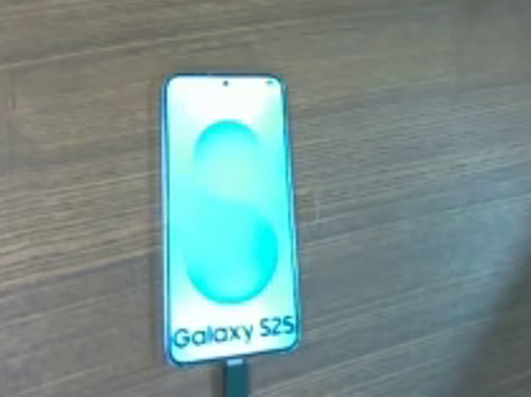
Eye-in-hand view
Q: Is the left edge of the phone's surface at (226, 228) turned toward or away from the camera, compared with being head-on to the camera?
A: Toward.
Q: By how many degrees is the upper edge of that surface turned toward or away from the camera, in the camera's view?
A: Away by 4 degrees.
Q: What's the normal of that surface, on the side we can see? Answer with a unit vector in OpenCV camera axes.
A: x=0.32, y=-0.10, z=-0.94
